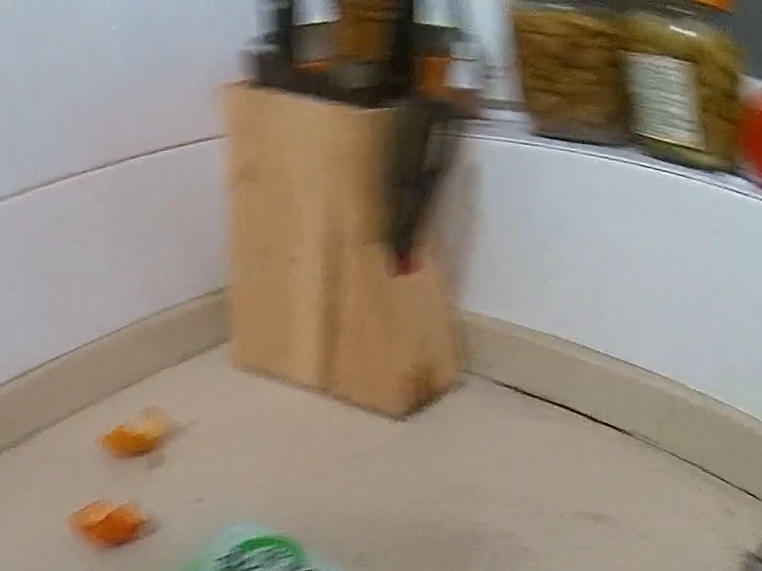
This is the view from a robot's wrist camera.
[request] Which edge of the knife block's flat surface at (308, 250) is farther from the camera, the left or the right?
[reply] the left edge
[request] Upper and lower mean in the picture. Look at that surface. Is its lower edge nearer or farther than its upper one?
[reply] farther
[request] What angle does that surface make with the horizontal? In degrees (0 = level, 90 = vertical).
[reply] 89 deg
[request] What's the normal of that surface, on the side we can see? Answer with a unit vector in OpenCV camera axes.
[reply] [-0.58, 0.28, -0.77]
